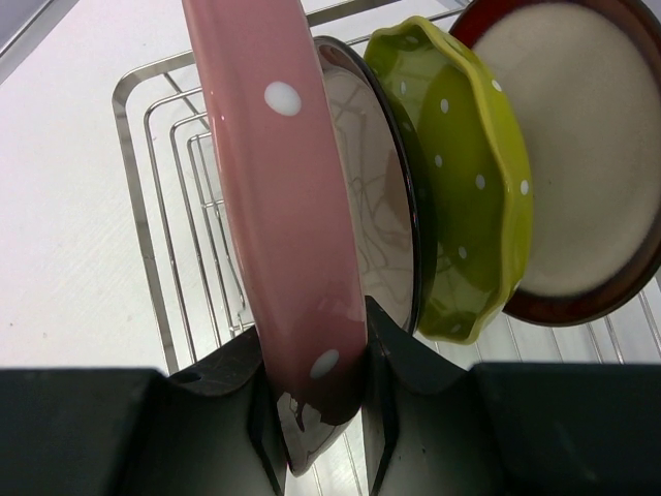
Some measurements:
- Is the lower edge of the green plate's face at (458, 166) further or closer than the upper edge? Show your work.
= Normal (right, down, forward): (-0.95, 0.20, -0.24)
Result: further
